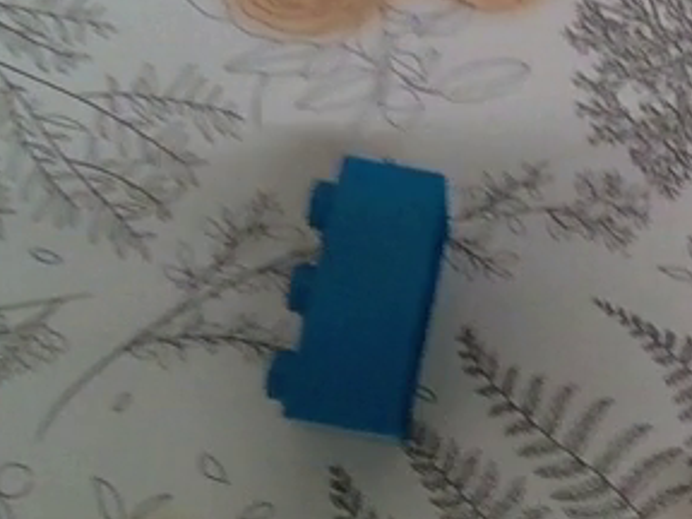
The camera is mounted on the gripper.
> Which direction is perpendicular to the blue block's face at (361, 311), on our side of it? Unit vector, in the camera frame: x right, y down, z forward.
(-0.12, -0.25, -0.96)
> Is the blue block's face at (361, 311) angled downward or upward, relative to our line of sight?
Up
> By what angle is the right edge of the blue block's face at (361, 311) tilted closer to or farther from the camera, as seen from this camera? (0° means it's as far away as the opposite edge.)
Closer by 6°
